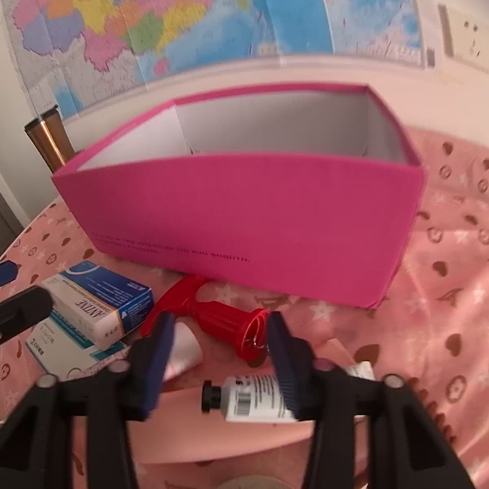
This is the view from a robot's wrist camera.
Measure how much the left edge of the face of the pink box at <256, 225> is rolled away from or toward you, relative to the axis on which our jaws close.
23 deg away.

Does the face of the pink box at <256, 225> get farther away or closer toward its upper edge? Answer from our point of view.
Closer.

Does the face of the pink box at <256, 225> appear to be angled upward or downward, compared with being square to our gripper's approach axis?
Down.

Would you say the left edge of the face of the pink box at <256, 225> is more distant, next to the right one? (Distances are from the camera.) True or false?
True.

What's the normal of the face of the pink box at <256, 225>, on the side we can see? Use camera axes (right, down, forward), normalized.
[-0.33, 0.71, -0.62]

